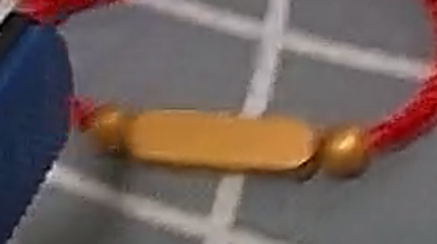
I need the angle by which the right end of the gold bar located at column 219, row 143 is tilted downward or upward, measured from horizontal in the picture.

4° down

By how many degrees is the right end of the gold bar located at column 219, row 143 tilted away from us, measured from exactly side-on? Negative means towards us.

-14

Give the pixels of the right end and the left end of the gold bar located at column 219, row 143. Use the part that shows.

column 317, row 148 and column 122, row 135

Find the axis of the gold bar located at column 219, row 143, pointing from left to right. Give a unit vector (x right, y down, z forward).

x=0.97, y=0.04, z=-0.24

